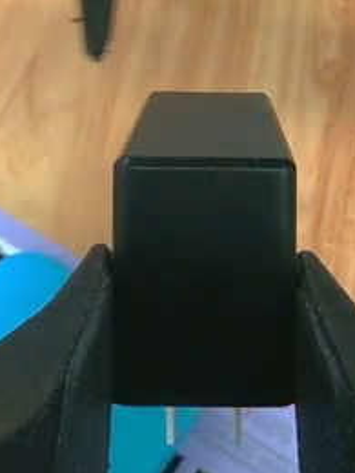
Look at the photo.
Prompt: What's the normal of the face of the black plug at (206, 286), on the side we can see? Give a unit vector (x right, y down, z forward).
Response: (-0.05, 0.27, -0.96)

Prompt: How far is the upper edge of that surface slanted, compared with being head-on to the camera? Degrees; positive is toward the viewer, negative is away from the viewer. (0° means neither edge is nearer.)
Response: 19

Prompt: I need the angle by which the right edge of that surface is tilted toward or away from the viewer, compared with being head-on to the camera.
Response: toward by 1 degree

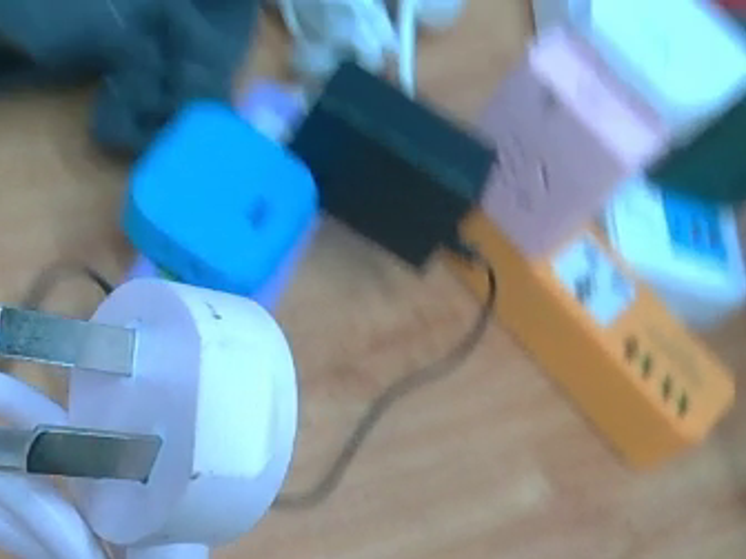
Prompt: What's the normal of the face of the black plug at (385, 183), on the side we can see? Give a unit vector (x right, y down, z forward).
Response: (-0.26, 0.60, -0.76)

